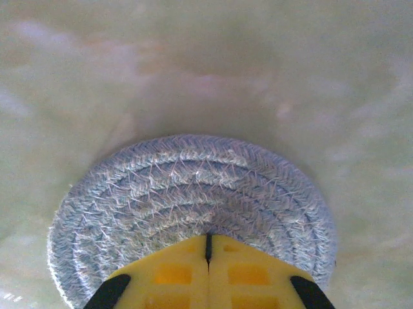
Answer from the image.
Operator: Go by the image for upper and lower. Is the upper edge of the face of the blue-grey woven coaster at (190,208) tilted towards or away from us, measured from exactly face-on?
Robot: Towards.
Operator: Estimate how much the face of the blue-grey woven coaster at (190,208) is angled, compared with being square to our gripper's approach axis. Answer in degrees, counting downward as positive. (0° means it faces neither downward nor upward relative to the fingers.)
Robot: -10
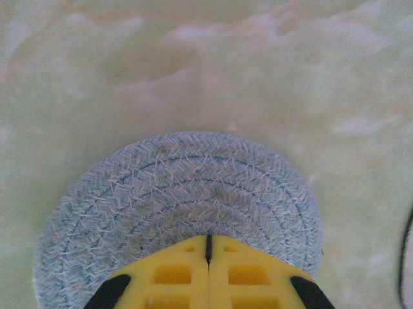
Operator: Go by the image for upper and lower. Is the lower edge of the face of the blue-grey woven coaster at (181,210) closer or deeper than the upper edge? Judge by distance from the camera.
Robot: Deeper.
